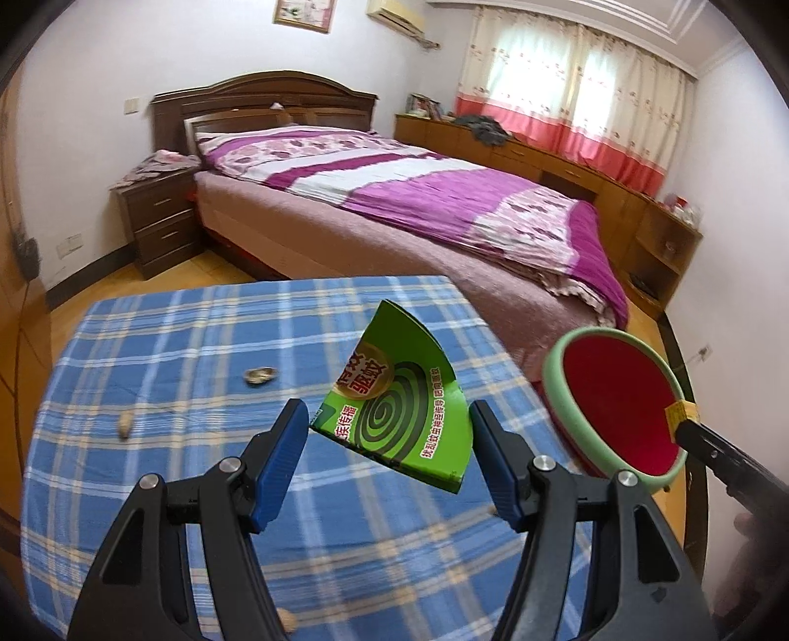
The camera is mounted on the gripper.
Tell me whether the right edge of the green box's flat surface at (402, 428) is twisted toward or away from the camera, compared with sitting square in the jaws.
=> Toward
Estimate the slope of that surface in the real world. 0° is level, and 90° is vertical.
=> 20 degrees
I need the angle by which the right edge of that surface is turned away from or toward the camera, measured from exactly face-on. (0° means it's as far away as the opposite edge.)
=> Toward by 10 degrees
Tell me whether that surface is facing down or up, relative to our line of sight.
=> Up
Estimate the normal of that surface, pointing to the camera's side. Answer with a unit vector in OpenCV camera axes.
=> x=-0.19, y=-0.71, z=-0.68
